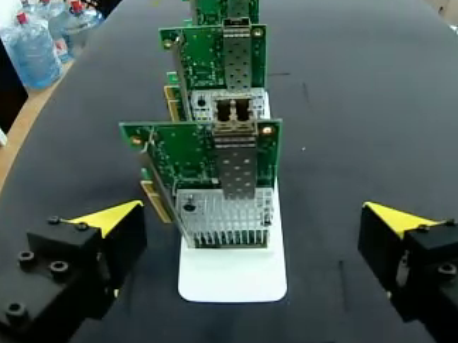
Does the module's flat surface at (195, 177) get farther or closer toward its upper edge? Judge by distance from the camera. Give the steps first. Normal (right, down, forward): [-0.01, 0.77, -0.63]
Result: closer
